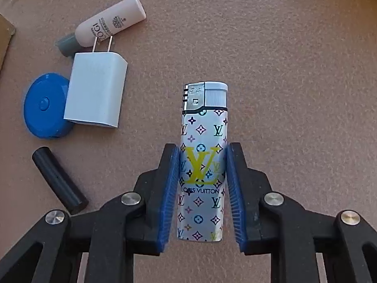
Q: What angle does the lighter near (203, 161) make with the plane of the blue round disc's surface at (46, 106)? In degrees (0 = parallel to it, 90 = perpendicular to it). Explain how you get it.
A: Ends: lower (199, 241); upper (207, 81)
Axis, upper to lower (right, down, forward): x=-0.05, y=1.00, z=-0.02
Other normal: x=-0.15, y=-0.07, z=-0.99
Result: 3°
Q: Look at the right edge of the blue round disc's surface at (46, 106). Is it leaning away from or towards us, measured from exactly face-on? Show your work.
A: Normal (right, down, forward): x=-0.15, y=-0.07, z=-0.99
Result: towards us
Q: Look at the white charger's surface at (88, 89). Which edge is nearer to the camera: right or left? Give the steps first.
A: Normal (right, down, forward): x=-0.13, y=-0.05, z=-0.99
Result: the right edge
